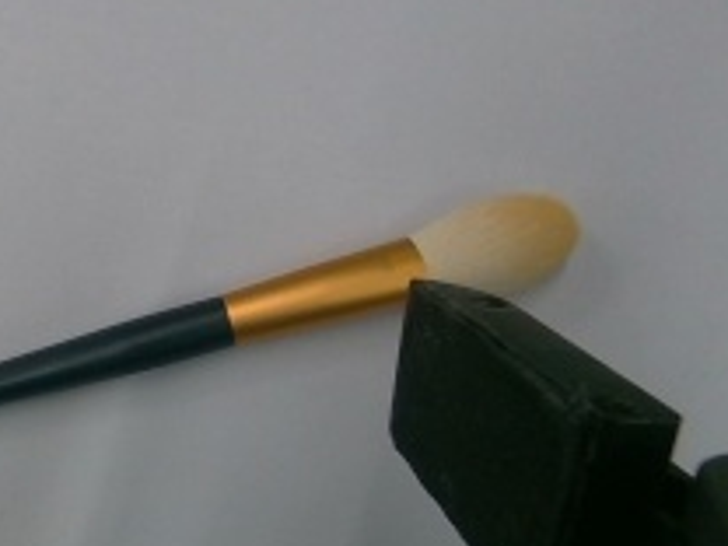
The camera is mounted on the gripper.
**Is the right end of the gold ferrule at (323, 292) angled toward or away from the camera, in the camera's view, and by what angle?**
Away from the camera by 11 deg.

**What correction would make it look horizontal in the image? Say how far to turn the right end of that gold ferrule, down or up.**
Turn it down by 17 deg.

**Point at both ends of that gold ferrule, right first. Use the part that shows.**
(424, 261) and (229, 321)

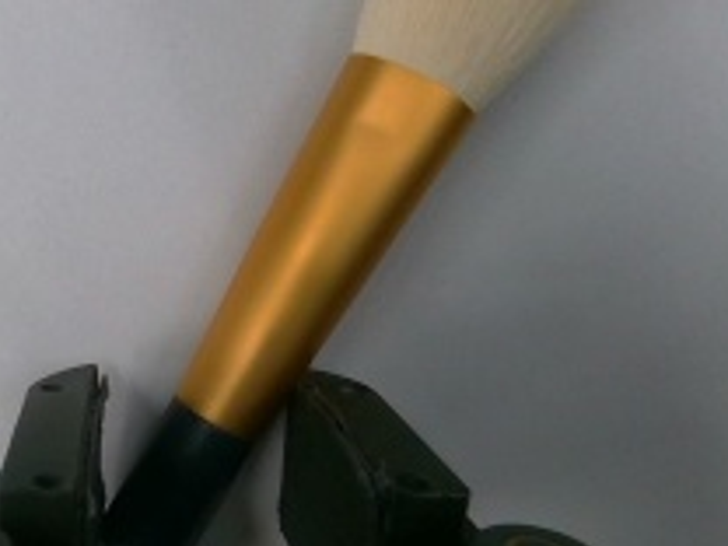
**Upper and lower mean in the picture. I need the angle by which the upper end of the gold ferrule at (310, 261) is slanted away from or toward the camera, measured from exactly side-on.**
0 deg.

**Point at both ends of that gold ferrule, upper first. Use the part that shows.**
(422, 75) and (212, 423)

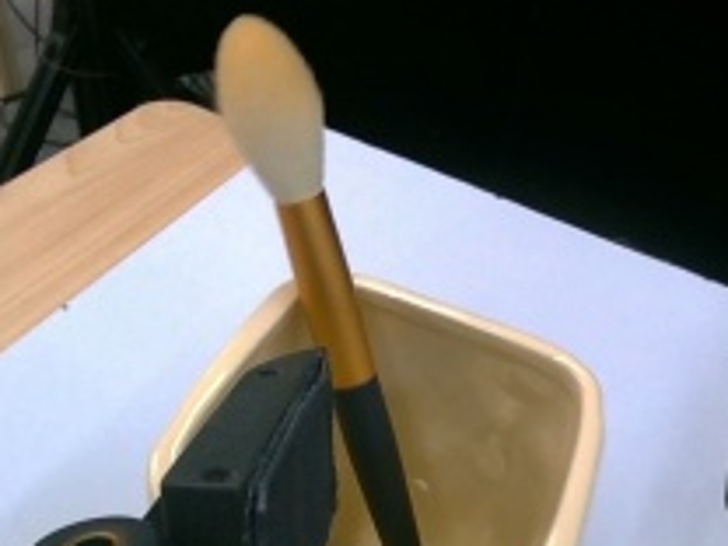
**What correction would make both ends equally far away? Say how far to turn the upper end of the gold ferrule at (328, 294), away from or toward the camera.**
Turn it away from the camera by 21 deg.

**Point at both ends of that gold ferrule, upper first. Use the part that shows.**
(297, 200) and (358, 385)

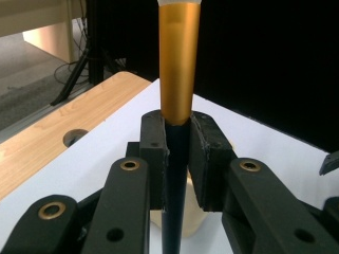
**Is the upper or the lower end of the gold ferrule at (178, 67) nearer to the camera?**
The upper end.

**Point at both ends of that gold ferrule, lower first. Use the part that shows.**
(176, 124) and (179, 2)

